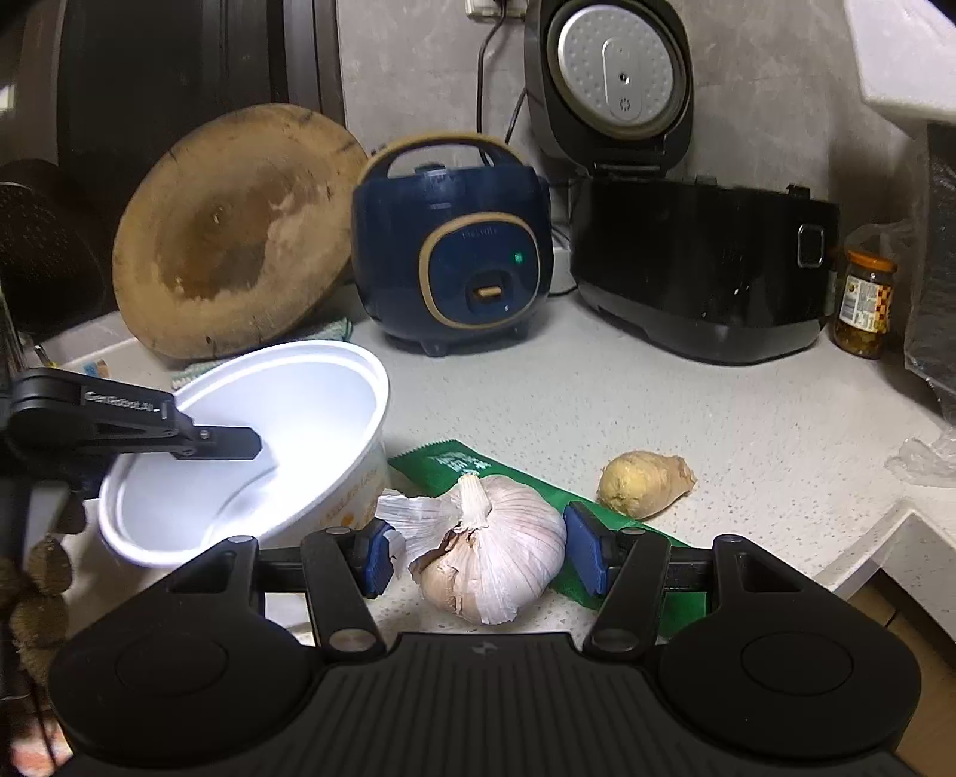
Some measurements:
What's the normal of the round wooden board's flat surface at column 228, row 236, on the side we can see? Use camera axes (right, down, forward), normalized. x=0.14, y=0.17, z=-0.98
